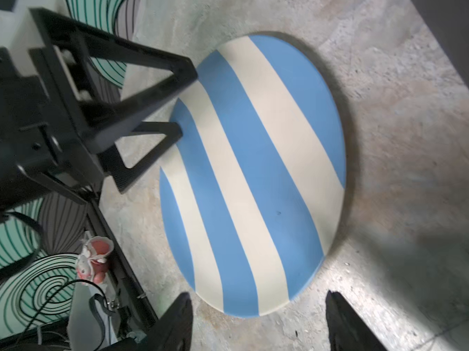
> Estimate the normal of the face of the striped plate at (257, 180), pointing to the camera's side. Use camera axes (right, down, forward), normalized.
(-0.70, -0.05, -0.71)
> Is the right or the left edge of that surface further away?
Left
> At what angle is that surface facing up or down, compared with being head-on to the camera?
2 deg up
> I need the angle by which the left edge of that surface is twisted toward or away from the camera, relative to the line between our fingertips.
40 deg away
